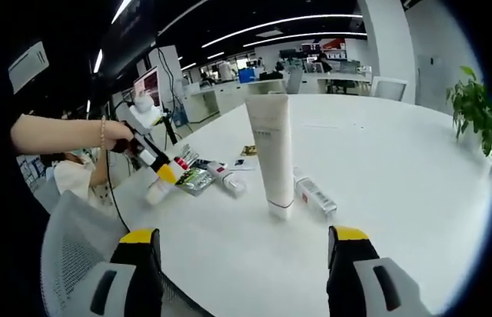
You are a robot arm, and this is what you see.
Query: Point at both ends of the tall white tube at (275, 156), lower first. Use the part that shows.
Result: (281, 220) and (265, 92)
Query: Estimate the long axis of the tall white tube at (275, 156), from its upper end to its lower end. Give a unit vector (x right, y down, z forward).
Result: (0.19, 0.87, 0.45)
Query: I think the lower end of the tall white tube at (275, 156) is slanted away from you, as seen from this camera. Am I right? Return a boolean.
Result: true
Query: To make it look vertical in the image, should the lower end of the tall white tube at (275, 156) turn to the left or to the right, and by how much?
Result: turn it left by 7 deg
